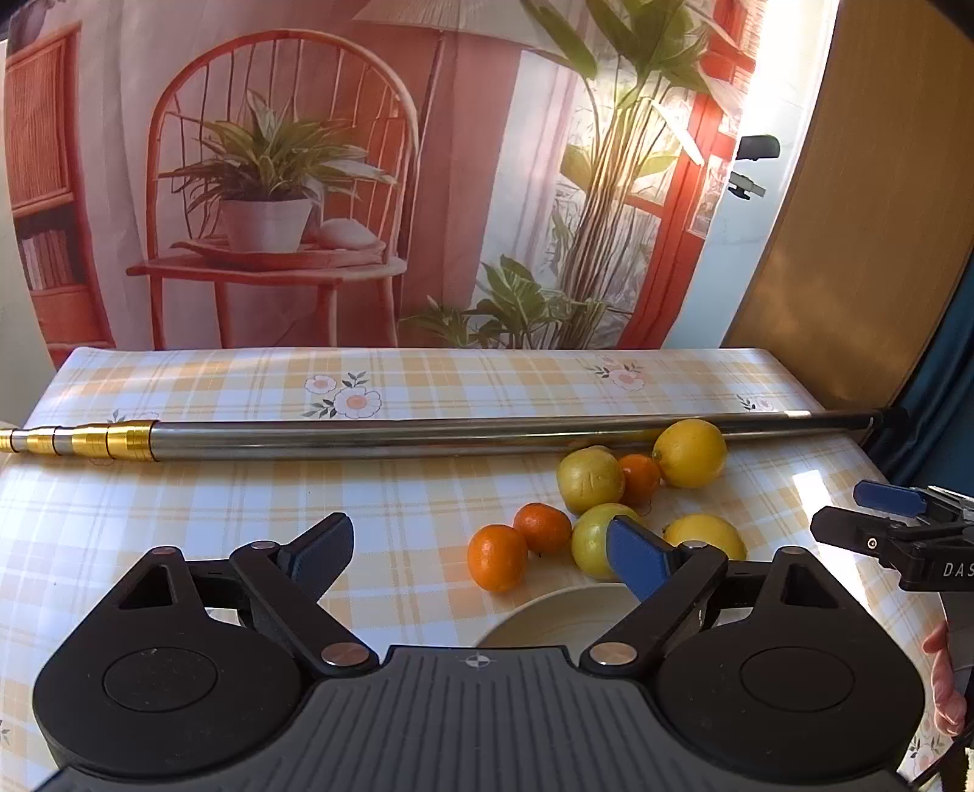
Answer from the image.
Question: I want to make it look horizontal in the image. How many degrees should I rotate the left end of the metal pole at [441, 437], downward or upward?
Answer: turn it upward by 2°

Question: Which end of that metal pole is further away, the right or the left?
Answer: the right end

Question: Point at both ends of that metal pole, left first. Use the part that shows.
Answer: [0, 440] and [888, 416]

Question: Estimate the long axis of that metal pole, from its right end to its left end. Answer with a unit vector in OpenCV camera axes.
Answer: x=-0.96, y=0.01, z=-0.27

